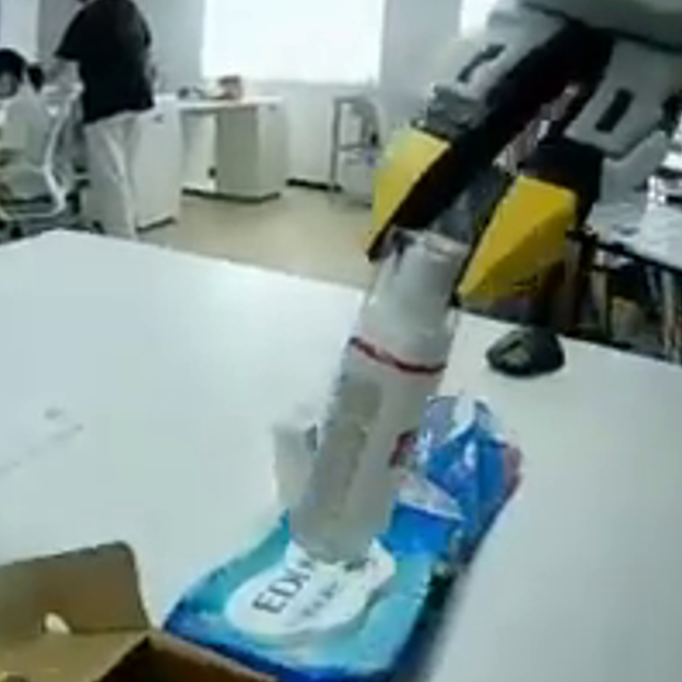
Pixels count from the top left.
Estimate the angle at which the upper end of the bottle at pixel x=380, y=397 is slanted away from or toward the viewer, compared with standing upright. 16 deg away
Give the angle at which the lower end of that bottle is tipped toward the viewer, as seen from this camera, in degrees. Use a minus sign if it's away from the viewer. -11
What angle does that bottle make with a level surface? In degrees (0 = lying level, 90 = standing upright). 69 deg
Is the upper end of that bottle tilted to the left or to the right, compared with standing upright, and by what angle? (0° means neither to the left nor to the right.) 15 deg right
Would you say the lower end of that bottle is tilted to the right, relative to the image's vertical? no
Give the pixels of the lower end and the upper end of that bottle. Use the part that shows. x=325, y=559 and x=436, y=235
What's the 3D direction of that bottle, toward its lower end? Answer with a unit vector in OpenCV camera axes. x=-0.31, y=0.94, z=0.13
